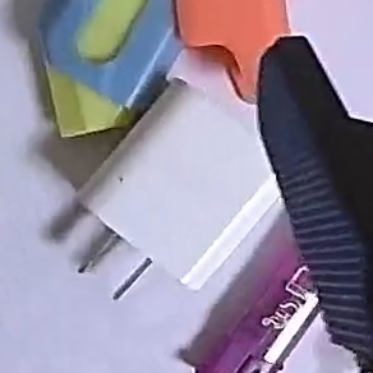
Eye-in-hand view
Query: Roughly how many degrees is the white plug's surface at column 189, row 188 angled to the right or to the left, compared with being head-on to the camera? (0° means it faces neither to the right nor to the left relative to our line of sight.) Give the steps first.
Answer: Normal (right, down, forward): (0.10, 0.09, -0.99)
Result: 6° right
